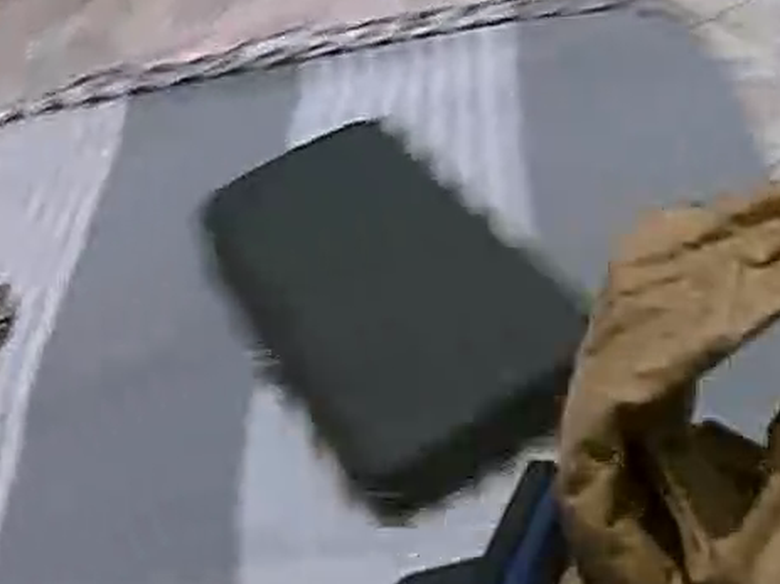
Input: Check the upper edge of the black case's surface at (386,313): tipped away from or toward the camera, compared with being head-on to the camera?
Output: Away from the camera
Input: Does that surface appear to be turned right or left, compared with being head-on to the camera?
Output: Left
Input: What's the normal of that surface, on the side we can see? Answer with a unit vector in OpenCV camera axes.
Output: (-0.28, -0.70, -0.66)
